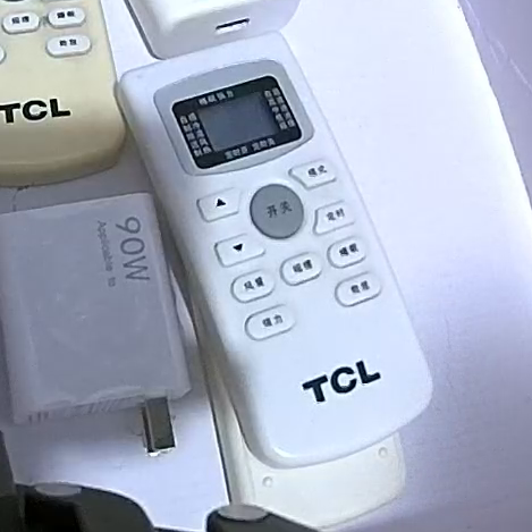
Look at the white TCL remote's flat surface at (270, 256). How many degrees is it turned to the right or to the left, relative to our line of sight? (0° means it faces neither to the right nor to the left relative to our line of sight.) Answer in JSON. {"direction": "right", "degrees": 14}
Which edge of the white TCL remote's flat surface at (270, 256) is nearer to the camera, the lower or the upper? Lower
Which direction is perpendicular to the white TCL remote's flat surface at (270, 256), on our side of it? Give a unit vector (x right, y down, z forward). [0.23, -0.29, -0.93]
